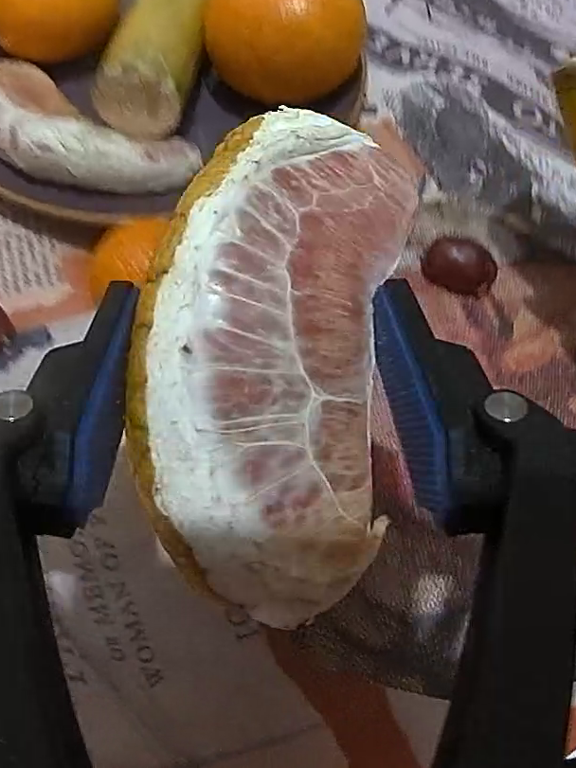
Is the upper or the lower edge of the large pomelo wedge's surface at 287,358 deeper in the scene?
upper
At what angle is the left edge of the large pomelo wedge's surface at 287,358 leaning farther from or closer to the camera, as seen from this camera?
33° closer
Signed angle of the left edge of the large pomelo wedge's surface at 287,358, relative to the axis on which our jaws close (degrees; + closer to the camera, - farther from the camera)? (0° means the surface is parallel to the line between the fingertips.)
29
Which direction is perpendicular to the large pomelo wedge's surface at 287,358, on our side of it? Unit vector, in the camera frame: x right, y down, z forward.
(0.54, -0.18, -0.83)
